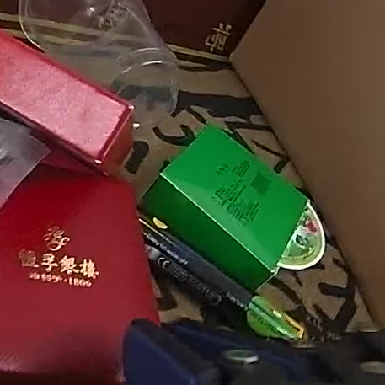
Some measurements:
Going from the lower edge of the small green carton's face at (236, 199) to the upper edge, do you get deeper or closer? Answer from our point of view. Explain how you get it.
Normal (right, down, forward): [0.48, -0.64, -0.60]
Result: Deeper.
